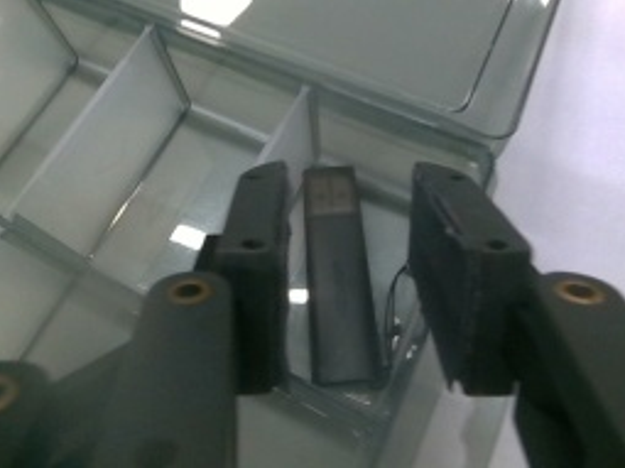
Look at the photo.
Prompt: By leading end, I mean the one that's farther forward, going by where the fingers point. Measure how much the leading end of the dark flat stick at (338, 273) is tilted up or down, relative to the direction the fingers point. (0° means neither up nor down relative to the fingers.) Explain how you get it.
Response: Ends: upper (329, 166); lower (348, 388)
Axis, lower to upper (right, down, forward): (-0.06, -0.94, 0.35)
Fingers: (-0.02, -0.41, 0.91)
Result: 45° up

